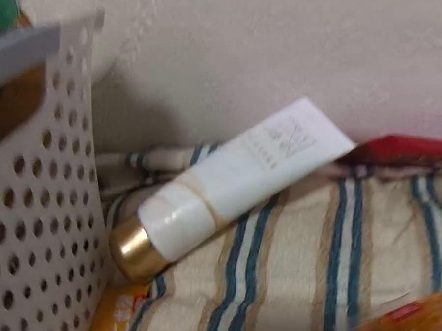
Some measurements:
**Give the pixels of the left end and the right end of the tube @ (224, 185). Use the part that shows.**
(120, 268) and (338, 114)

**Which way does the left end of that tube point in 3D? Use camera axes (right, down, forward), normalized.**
[-0.83, 0.53, -0.16]

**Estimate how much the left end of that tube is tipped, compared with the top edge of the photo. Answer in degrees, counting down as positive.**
35

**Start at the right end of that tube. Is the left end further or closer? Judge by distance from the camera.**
closer

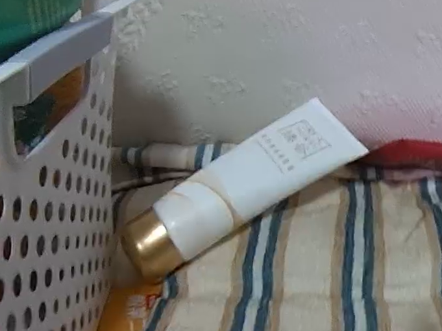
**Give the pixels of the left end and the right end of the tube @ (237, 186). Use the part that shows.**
(131, 262) and (351, 119)

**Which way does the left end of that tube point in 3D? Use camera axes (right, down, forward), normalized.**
[-0.84, 0.48, -0.24]

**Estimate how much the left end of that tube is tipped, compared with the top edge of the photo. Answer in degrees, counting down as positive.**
33

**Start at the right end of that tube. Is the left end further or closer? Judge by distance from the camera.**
closer

